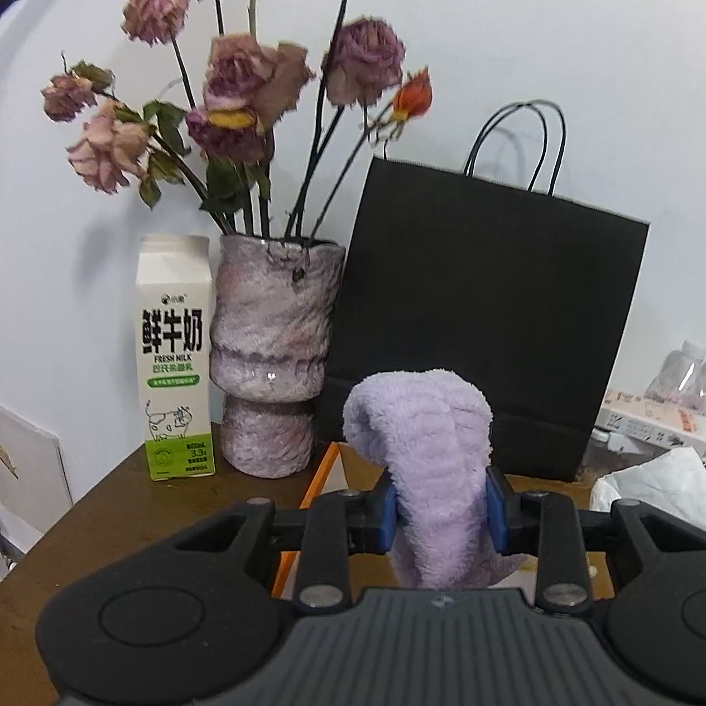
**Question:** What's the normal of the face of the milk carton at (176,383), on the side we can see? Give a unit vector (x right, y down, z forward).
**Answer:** x=0.43, y=0.30, z=-0.85

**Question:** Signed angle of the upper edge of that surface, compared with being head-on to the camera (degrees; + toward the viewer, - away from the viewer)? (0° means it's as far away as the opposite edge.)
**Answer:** 21

